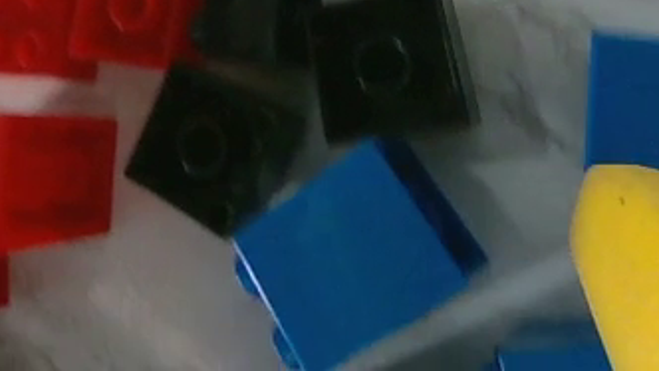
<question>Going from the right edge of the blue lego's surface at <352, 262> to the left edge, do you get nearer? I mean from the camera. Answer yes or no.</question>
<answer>No</answer>
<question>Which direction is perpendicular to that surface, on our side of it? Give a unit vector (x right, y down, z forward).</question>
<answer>[-0.31, 0.04, -0.95]</answer>
